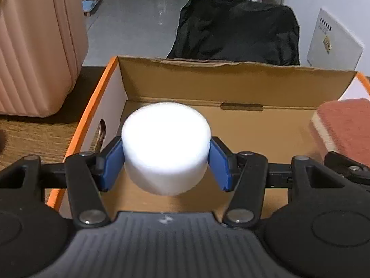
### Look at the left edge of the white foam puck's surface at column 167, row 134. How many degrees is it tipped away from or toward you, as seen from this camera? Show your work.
Normal (right, down, forward): [0.05, -0.64, -0.76]
Result: 0°.

